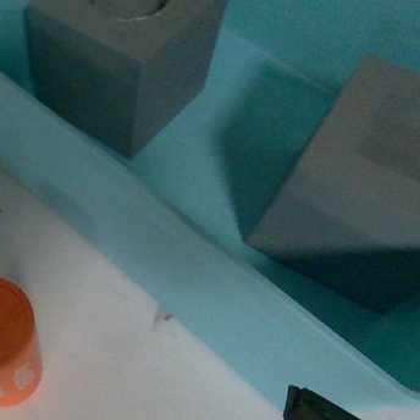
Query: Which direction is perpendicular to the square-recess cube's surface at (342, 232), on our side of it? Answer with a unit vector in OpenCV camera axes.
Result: x=-0.45, y=0.63, z=-0.63
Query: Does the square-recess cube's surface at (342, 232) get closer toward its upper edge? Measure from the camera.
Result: Yes.
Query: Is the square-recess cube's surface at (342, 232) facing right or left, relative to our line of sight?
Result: Left.
